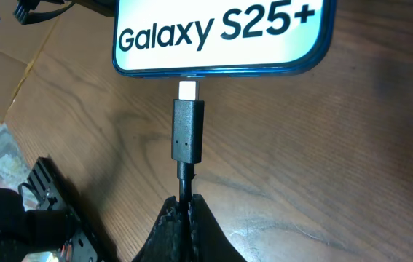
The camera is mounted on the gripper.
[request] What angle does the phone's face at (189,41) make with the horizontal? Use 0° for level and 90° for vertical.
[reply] 18°
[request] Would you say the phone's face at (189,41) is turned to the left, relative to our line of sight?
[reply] Yes
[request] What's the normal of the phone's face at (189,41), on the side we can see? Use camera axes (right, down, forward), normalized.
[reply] x=-0.40, y=0.02, z=-0.92
